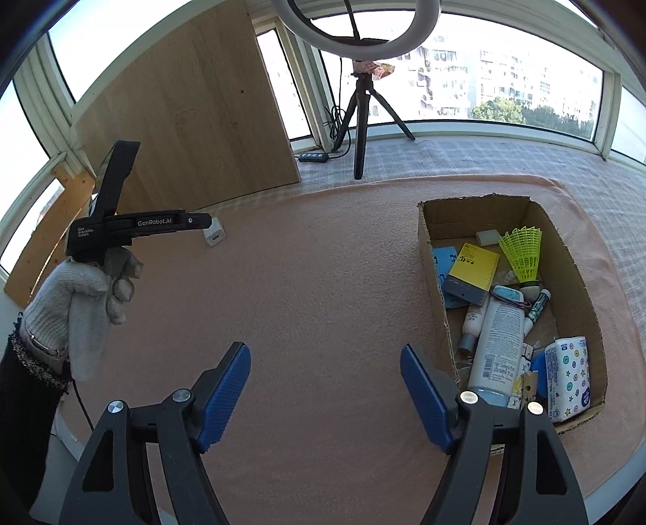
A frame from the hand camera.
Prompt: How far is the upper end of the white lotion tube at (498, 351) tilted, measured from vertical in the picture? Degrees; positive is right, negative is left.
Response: 11

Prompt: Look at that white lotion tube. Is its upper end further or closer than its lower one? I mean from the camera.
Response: Further

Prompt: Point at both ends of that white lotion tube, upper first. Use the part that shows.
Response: (506, 297) and (484, 404)

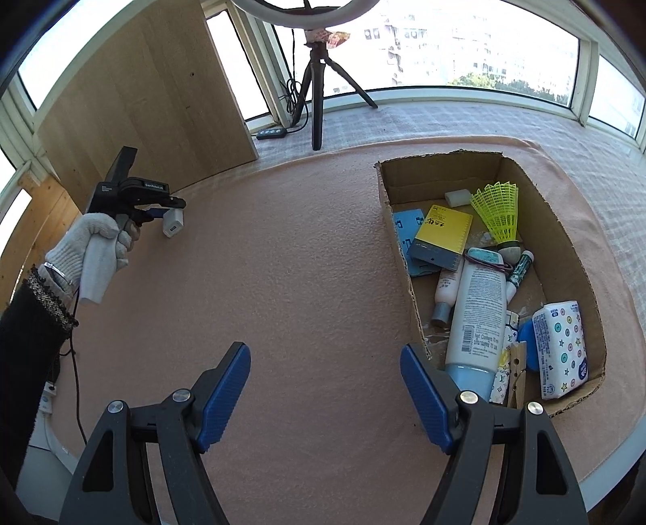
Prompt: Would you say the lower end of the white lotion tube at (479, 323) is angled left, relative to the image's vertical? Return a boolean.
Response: True

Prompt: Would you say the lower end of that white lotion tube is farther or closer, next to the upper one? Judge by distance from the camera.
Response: Closer

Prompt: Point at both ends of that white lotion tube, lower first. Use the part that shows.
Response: (463, 398) and (484, 248)

